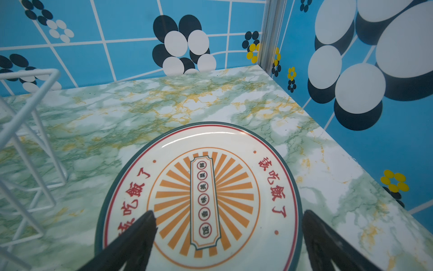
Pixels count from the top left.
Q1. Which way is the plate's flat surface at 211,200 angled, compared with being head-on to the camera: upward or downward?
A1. Up

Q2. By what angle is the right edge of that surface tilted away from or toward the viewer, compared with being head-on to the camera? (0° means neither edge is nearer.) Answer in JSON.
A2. {"direction": "toward", "degrees": 3}

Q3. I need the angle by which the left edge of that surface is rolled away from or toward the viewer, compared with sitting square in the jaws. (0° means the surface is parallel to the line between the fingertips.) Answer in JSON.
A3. {"direction": "toward", "degrees": 2}

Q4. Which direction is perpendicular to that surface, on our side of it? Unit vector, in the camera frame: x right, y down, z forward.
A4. (-0.01, -0.68, -0.73)

